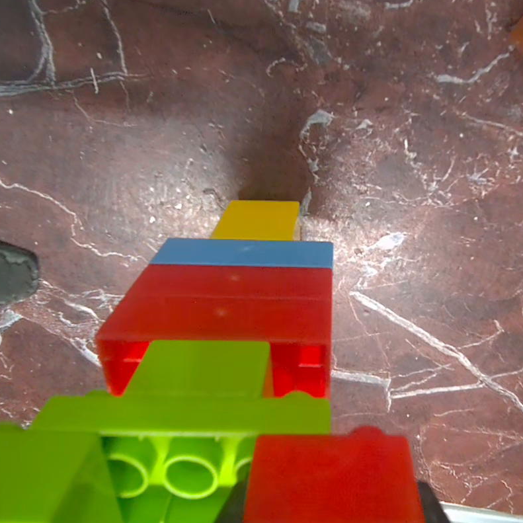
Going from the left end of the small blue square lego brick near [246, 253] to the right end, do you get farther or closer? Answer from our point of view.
closer

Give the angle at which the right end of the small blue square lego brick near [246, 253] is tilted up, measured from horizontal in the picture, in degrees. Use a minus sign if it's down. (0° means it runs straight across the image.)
-1

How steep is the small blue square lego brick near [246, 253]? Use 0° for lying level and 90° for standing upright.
3°

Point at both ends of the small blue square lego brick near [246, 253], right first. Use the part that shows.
[333, 254] and [151, 252]

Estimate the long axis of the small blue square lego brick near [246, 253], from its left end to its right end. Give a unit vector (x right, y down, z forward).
(0.99, 0.01, -0.11)

